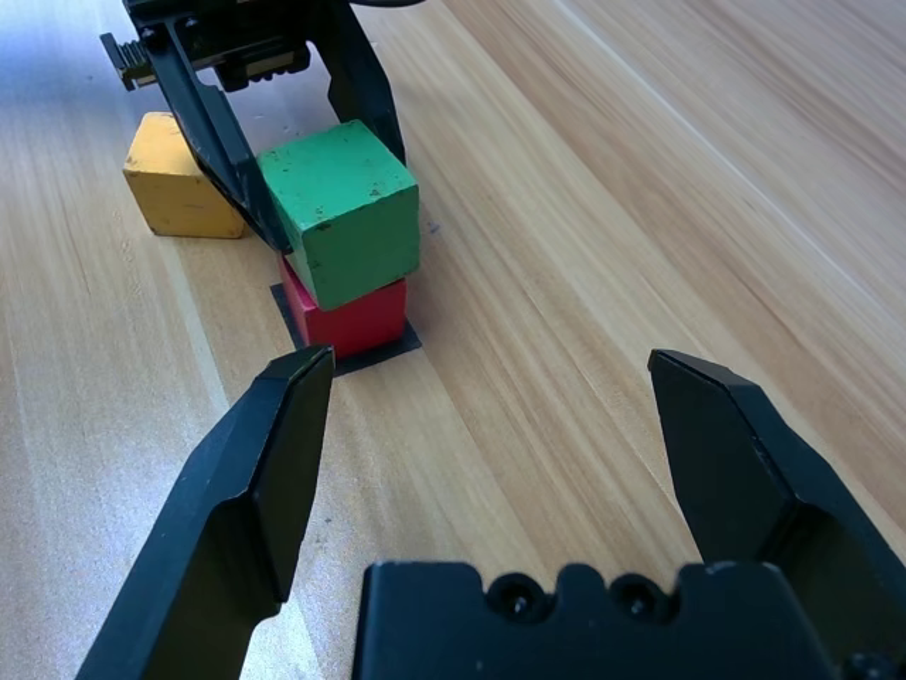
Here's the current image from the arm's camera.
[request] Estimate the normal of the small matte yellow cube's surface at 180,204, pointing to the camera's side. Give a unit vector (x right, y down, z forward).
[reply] x=0.04, y=0.85, z=-0.53
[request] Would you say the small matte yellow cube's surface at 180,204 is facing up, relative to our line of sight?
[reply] No
